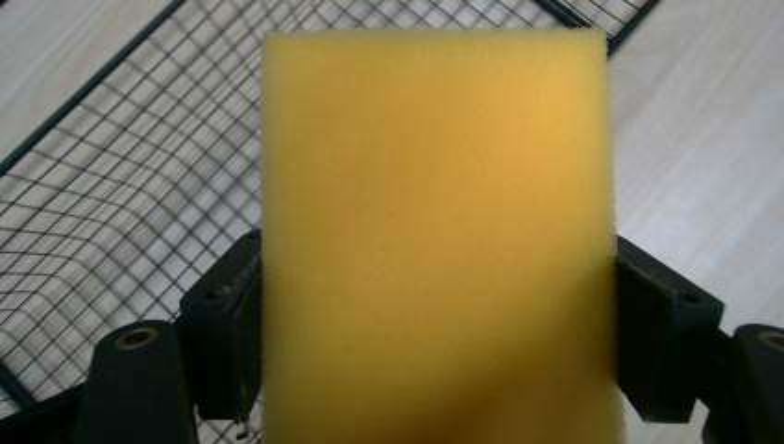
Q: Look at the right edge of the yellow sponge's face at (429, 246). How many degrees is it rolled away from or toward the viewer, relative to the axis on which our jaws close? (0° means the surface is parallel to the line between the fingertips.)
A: Away by 2 degrees
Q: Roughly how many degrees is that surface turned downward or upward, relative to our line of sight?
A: Down by 6 degrees
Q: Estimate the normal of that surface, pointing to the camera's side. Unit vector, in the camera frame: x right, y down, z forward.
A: [0.04, 0.05, -1.00]
